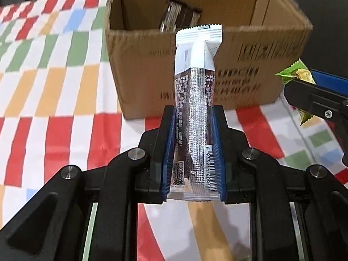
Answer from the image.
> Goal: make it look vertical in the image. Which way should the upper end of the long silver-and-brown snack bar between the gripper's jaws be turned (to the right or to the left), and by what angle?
turn it to the left by 1 deg
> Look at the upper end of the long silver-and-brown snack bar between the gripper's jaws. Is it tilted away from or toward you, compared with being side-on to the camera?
away from me
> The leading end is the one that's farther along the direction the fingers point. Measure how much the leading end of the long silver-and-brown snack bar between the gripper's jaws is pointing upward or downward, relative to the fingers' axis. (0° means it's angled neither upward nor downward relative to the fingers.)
upward by 44 deg
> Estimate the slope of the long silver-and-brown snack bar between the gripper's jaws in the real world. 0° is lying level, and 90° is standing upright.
19 deg
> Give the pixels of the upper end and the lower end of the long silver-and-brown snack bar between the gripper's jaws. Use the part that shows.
(x=195, y=24) and (x=192, y=201)
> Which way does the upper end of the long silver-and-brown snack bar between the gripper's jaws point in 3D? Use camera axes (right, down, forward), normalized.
(0.05, -0.98, 0.20)
